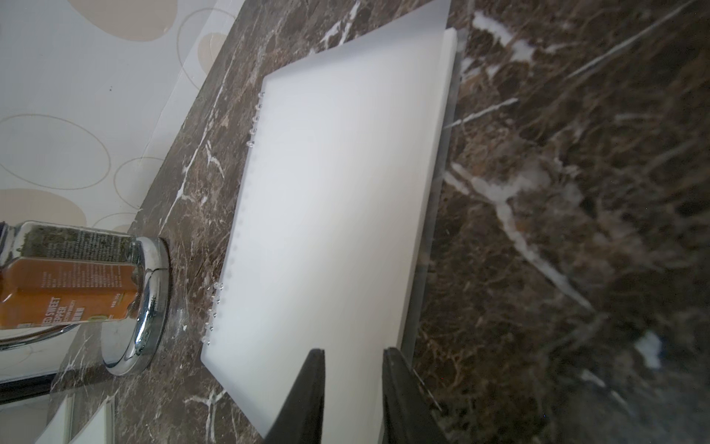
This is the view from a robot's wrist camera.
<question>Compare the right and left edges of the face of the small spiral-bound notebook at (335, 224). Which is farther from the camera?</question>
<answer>Left.</answer>
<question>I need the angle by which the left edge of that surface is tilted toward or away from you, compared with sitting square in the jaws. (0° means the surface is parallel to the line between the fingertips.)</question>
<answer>Away by 35°.</answer>
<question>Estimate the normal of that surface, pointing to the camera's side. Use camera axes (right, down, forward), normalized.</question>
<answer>(-0.56, -0.18, -0.81)</answer>
